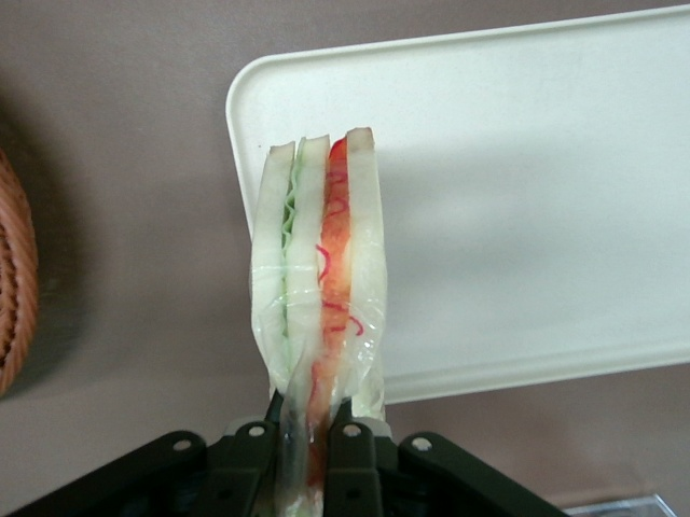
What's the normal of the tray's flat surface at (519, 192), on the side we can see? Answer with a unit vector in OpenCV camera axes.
[0.06, 0.34, -0.94]
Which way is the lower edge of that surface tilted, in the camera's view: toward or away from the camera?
away from the camera
